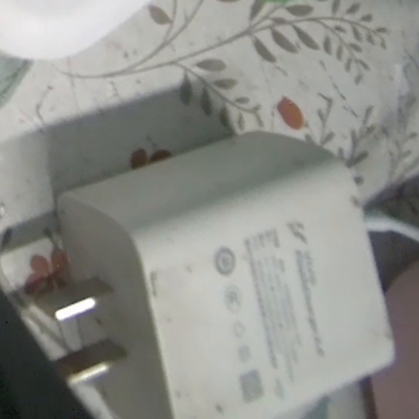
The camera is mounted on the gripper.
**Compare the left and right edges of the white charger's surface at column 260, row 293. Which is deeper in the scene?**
the right edge

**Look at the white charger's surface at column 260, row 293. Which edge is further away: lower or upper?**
the lower edge

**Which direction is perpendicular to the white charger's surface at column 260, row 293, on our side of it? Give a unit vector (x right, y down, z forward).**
[0.73, 0.22, -0.65]

